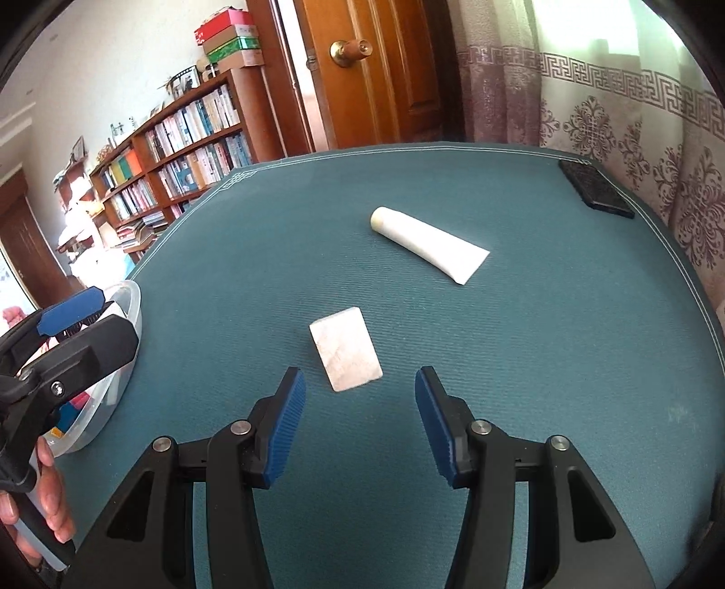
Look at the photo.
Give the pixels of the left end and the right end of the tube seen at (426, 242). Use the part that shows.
(372, 214) and (479, 272)

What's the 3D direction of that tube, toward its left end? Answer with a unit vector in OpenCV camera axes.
(-0.70, -0.51, 0.49)

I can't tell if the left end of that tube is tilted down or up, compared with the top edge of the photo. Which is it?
Up.

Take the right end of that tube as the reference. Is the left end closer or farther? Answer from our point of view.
Farther.

